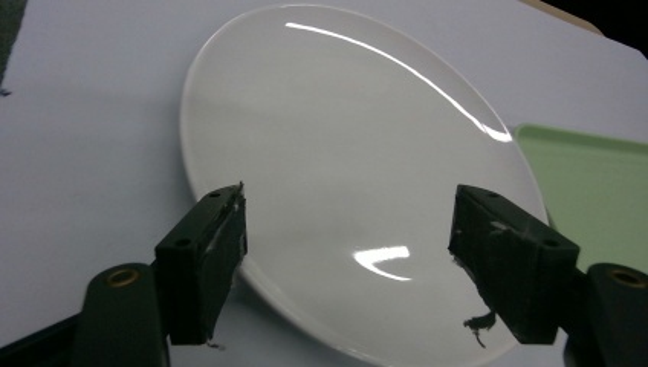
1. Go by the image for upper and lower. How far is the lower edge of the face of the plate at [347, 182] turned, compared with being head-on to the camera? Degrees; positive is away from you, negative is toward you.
-33
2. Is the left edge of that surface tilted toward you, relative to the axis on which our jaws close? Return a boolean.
True
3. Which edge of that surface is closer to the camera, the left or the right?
Left.
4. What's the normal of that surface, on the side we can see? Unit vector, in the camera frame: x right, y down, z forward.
[0.39, -0.49, -0.78]
